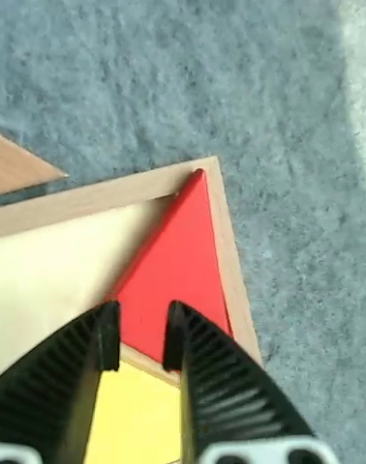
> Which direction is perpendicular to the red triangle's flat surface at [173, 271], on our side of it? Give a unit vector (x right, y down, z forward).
x=0.40, y=0.11, z=-0.91
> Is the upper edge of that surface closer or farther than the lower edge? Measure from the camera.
Closer
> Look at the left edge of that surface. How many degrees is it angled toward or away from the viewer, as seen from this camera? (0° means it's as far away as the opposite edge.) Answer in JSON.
{"direction": "toward", "degrees": 23}
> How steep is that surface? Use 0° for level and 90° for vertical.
5 degrees
